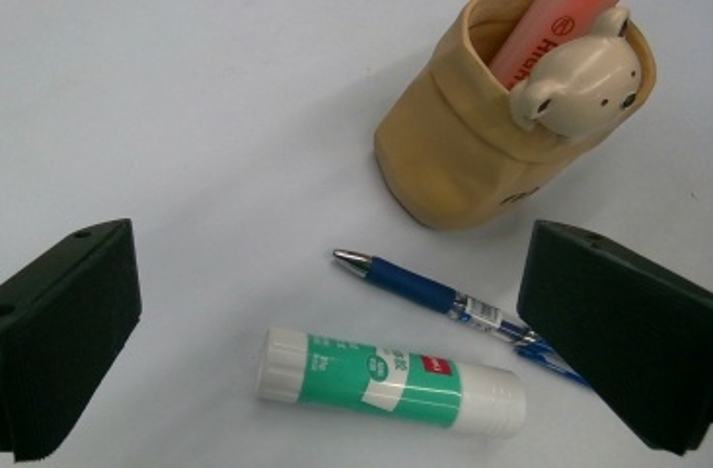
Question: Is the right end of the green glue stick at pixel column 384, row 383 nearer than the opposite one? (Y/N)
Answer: N

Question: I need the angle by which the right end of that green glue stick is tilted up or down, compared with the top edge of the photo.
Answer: 11 degrees down

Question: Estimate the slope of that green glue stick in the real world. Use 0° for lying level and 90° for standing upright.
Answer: 1 degree

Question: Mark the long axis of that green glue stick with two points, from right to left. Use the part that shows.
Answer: column 525, row 409 and column 261, row 359

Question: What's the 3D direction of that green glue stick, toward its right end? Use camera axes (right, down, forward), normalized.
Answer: x=0.96, y=0.21, z=0.20

